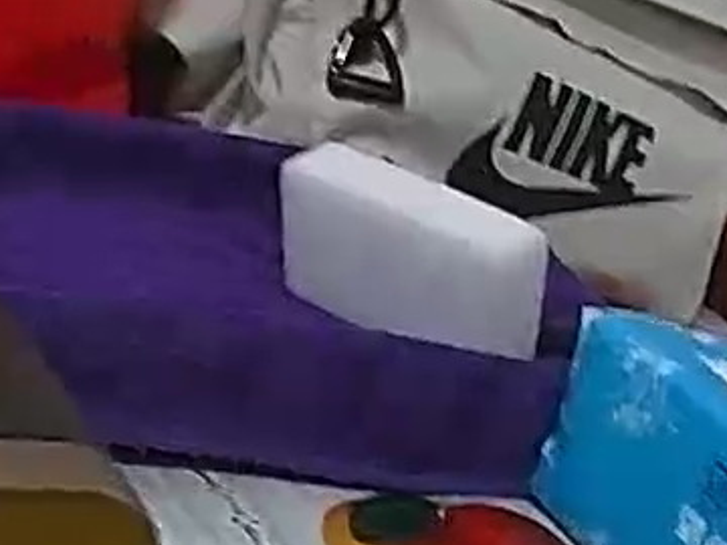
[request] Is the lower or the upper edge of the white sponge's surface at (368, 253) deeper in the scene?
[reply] Lower.
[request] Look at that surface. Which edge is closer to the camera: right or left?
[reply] Right.
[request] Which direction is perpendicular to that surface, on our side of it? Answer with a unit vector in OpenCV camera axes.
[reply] (-0.58, 0.27, -0.76)
